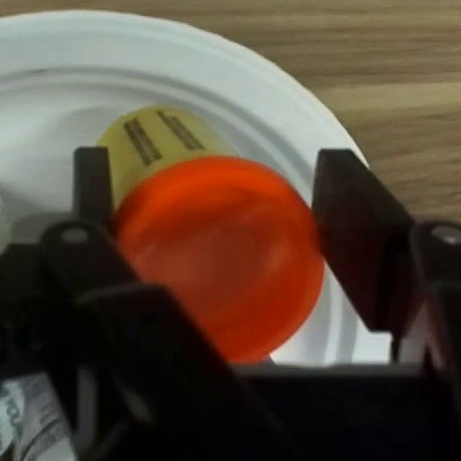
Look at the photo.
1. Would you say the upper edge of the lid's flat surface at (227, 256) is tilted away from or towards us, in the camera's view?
towards
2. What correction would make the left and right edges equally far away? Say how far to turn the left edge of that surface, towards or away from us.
turn it away from us by 18 deg
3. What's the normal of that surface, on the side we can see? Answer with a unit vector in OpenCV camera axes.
[0.28, 0.36, -0.89]
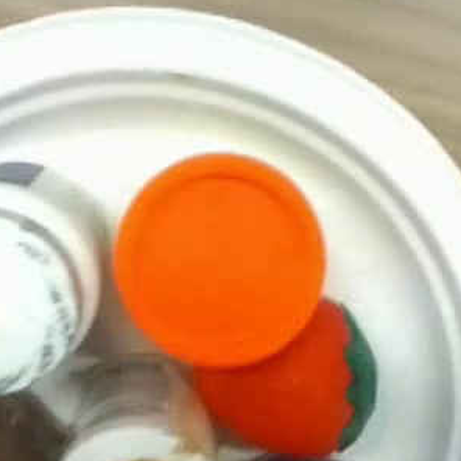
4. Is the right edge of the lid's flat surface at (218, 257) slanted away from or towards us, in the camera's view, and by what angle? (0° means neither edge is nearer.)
towards by 2 deg
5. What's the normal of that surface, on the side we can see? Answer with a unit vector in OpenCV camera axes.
[-0.03, 0.10, -0.99]
